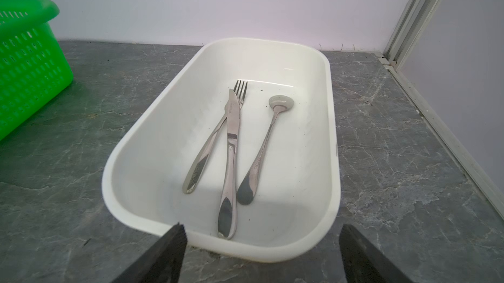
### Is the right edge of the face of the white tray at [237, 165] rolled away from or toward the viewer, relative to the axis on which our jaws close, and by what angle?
Away by 1°

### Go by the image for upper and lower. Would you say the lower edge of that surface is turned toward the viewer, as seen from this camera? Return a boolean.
True

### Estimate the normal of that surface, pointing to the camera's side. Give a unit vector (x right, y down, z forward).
x=-0.01, y=-0.62, z=-0.78

